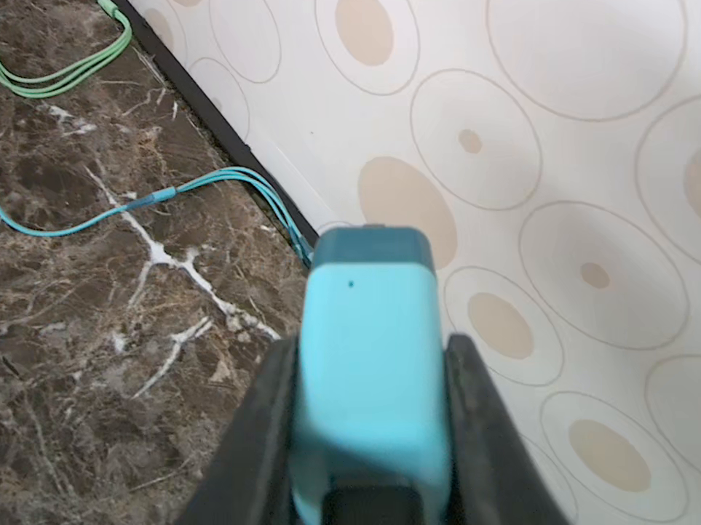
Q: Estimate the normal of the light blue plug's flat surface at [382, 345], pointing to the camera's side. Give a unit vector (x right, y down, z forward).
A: [-0.01, -0.67, -0.74]
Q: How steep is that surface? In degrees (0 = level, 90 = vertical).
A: 29°
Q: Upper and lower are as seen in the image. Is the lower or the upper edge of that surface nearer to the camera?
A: The lower edge
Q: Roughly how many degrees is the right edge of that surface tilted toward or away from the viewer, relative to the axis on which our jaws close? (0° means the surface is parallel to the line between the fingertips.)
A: 1° away from the viewer
